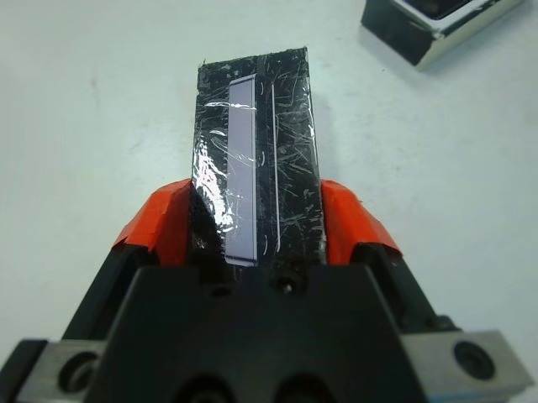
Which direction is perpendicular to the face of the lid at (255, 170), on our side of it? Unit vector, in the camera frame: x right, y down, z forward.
x=-0.11, y=-0.32, z=-0.94
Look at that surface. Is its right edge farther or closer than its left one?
Closer
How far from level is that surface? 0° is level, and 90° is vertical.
2 degrees
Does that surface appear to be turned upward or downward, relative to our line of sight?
Up
